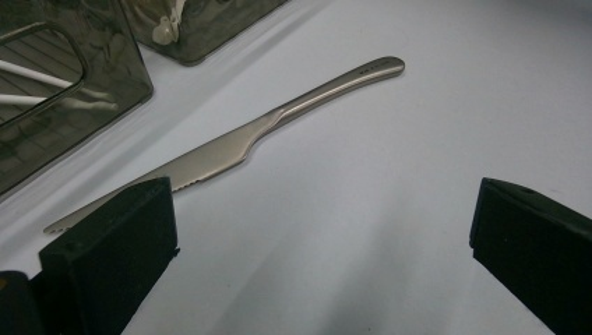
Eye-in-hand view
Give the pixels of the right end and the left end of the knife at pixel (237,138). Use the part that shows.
(401,56) and (46,234)
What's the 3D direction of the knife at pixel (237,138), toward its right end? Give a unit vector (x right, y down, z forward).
x=0.79, y=-0.47, z=0.39
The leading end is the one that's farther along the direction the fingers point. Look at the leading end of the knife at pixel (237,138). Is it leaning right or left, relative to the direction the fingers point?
right
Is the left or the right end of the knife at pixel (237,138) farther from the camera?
right
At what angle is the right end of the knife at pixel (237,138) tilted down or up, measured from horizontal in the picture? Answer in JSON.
{"direction": "up", "degrees": 27}
